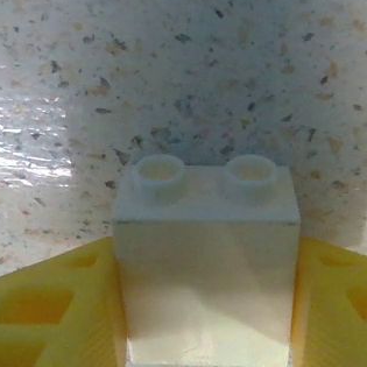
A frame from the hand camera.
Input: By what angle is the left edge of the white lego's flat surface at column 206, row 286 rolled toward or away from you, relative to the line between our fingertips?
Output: Away by 2 degrees
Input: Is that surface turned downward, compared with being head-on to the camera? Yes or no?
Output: Yes
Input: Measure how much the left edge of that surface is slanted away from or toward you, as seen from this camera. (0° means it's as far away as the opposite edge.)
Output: Away by 2 degrees
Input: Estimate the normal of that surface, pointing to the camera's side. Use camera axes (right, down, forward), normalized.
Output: (-0.07, 0.56, -0.83)
